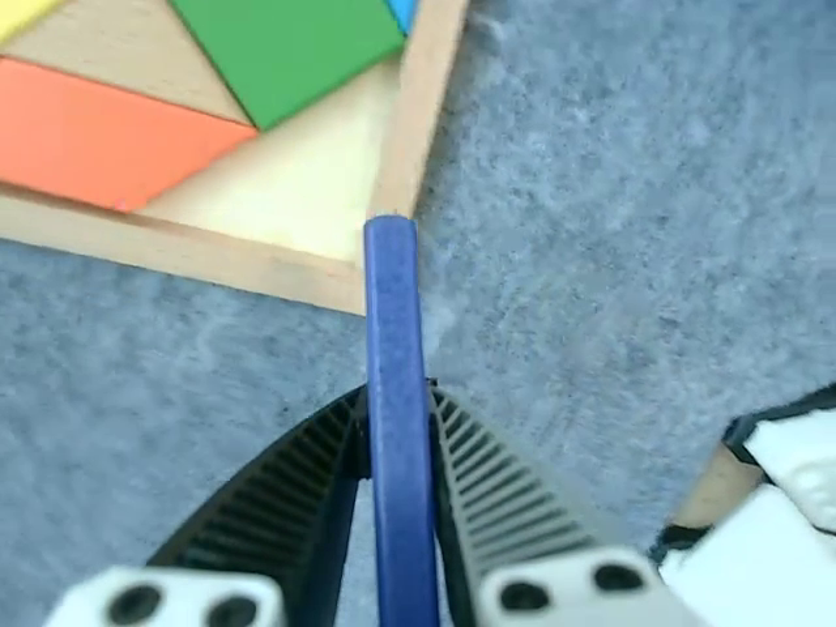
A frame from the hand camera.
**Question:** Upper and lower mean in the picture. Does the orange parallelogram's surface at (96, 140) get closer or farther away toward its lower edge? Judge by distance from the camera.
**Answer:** farther away

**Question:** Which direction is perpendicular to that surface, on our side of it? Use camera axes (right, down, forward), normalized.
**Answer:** [0.04, 0.45, -0.89]

